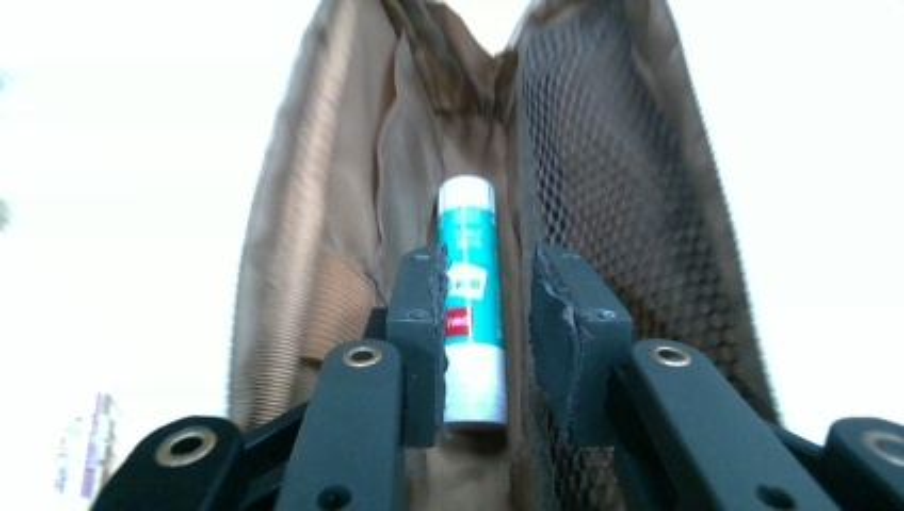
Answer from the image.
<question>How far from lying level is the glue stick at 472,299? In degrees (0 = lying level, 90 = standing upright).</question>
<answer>4°</answer>
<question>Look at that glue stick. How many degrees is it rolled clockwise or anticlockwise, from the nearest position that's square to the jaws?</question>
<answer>5° anticlockwise</answer>
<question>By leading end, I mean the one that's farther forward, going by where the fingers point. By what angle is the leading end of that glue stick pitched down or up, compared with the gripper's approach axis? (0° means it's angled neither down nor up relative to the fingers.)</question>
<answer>49° up</answer>
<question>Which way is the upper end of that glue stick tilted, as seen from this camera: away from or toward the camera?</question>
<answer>away</answer>
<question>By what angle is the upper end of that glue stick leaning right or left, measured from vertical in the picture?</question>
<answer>5° left</answer>
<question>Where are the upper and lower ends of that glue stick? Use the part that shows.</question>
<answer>462,175 and 482,429</answer>
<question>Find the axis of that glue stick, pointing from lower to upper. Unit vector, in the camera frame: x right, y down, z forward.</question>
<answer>(-0.06, -0.92, 0.40)</answer>
